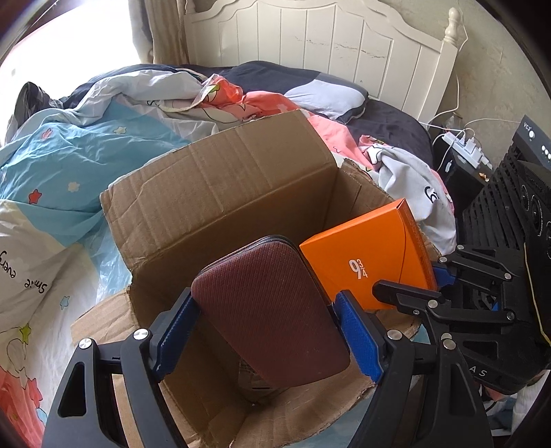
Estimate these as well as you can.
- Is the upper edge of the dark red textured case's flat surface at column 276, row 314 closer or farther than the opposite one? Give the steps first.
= Normal (right, down, forward): x=0.01, y=0.19, z=-0.98
Result: closer
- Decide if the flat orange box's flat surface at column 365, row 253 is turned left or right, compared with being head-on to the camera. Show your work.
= Normal (right, down, forward): x=-0.64, y=0.43, z=-0.63
Result: left
